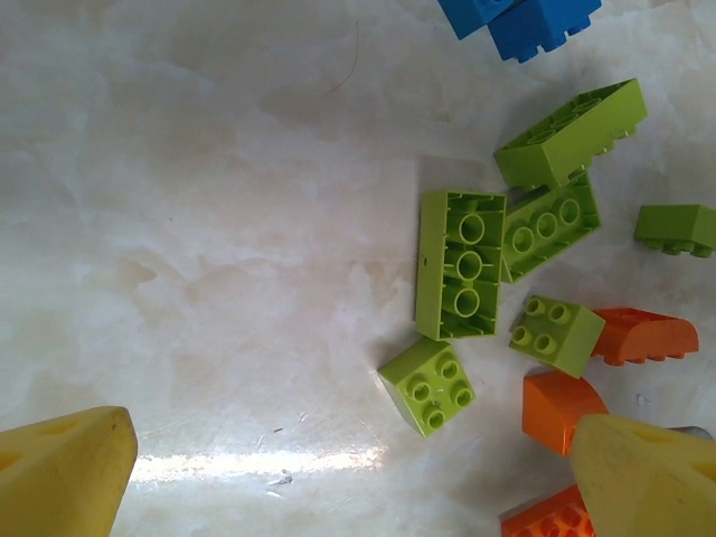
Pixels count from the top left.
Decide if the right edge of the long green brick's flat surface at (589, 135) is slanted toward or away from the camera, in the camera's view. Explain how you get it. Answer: Normal (right, down, forward): [0.37, 0.12, -0.92]
Result: away from the camera
